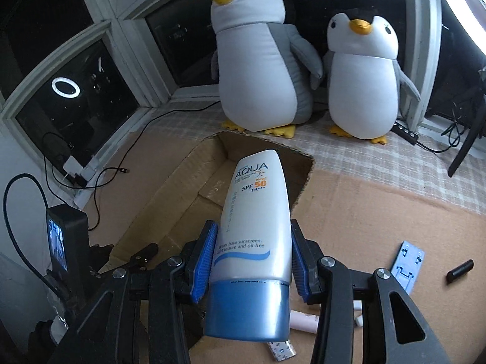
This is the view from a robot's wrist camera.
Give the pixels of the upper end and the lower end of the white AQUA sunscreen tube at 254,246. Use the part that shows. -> 266,149 and 240,340
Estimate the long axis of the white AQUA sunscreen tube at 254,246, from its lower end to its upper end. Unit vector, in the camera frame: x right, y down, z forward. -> (0.16, -0.71, 0.69)
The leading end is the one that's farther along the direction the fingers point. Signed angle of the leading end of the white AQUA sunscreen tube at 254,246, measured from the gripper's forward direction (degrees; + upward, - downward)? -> 29
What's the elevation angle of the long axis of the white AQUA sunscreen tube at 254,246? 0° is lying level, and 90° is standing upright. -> 10°
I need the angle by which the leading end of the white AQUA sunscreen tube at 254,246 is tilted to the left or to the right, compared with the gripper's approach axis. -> 8° to the right
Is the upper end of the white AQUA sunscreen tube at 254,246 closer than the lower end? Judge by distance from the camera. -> no
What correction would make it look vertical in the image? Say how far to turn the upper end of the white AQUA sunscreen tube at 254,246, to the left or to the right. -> turn it 8° to the left
